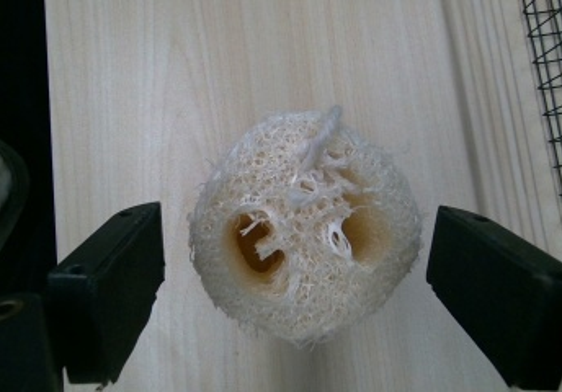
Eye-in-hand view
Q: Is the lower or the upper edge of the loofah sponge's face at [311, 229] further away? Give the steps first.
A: Normal (right, down, forward): x=0.02, y=0.08, z=-1.00
Result: lower
